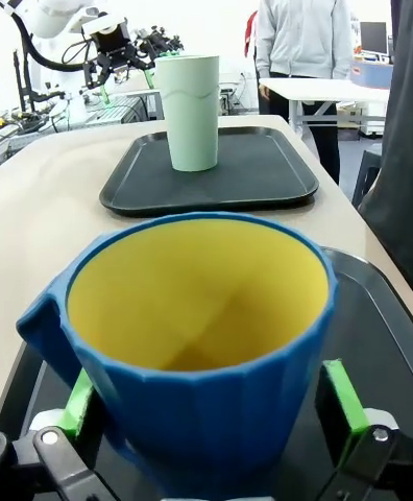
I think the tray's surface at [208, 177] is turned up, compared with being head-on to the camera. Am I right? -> Yep.
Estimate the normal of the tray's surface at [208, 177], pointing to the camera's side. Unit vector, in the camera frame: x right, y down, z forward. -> x=-0.07, y=-0.85, z=-0.52
